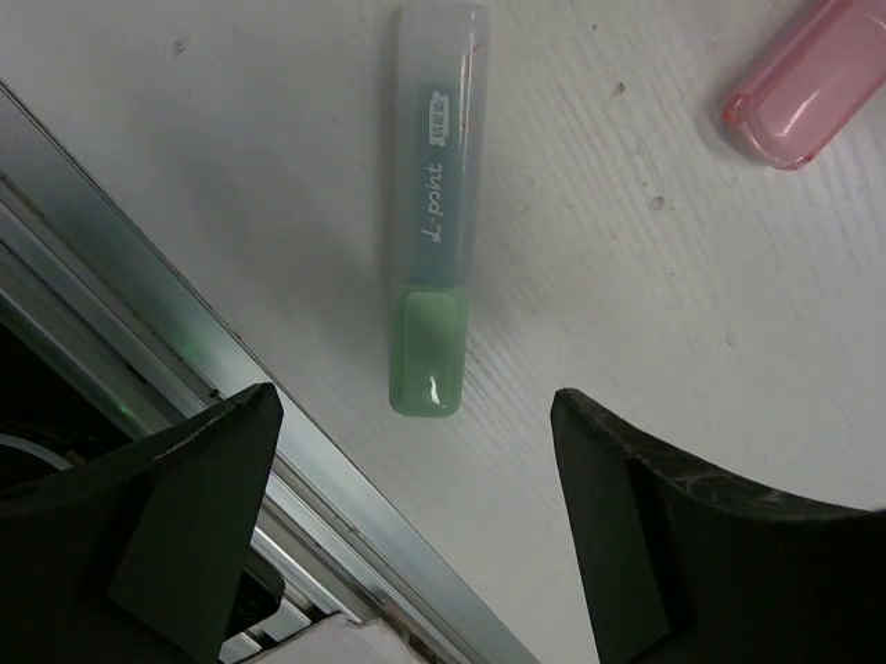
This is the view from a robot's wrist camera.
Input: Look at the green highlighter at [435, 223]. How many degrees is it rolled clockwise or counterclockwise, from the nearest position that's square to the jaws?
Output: 4 degrees CW
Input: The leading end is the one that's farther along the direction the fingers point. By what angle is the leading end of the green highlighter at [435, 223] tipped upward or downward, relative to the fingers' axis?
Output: 56 degrees up
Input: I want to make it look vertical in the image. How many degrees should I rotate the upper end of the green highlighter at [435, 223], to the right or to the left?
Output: turn it 3 degrees left
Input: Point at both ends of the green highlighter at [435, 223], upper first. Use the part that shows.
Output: [447, 0] and [424, 417]
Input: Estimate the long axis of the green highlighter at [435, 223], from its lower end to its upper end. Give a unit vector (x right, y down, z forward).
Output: x=0.06, y=-0.96, z=-0.27
